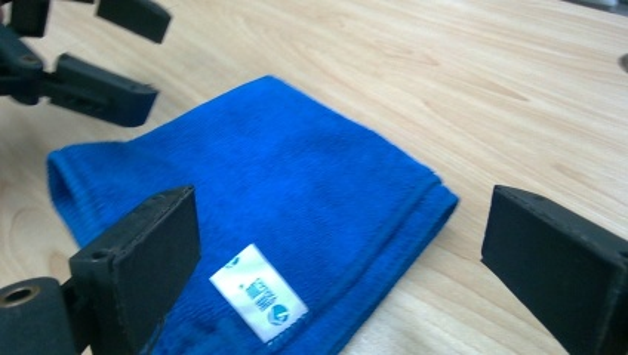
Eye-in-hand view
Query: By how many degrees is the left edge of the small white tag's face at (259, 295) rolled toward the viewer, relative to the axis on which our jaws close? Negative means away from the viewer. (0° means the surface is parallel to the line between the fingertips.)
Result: -1
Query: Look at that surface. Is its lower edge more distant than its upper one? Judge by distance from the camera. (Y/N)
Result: N
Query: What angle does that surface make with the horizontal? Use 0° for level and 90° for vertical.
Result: 3°
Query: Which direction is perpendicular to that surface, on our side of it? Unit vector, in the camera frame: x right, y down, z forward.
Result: (-0.01, -0.59, -0.81)
